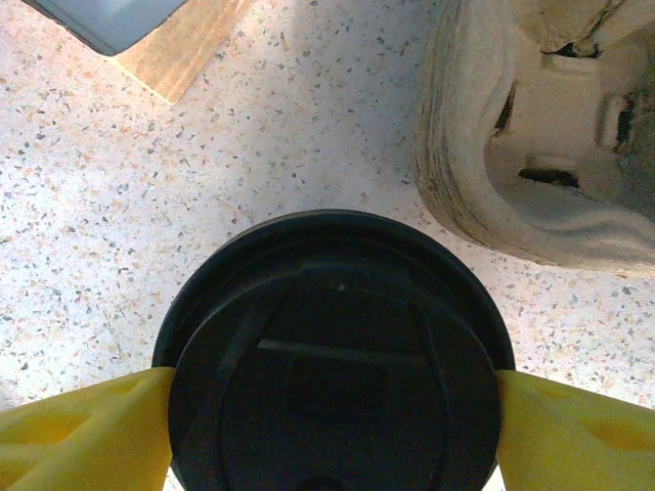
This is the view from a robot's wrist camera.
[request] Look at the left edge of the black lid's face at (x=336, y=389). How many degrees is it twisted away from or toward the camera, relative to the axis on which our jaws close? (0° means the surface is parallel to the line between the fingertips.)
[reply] 1 degree toward the camera
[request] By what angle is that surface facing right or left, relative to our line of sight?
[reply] 1 degree right
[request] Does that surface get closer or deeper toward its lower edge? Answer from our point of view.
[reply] deeper
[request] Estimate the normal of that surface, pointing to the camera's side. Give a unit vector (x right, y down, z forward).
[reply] x=-0.01, y=0.16, z=-0.99
